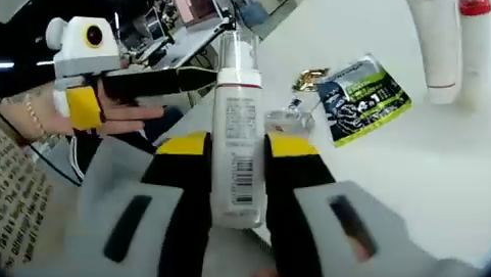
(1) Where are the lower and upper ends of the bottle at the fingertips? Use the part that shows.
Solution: (240,228) and (236,31)
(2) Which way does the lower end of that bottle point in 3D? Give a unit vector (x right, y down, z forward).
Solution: [0.03, 0.99, -0.14]
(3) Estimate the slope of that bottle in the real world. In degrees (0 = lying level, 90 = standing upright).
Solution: 32°
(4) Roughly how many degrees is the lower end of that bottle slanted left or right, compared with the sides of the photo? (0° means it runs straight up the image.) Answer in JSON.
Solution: {"direction": "right", "degrees": 1}
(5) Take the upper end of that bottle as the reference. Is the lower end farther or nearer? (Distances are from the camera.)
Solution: Nearer
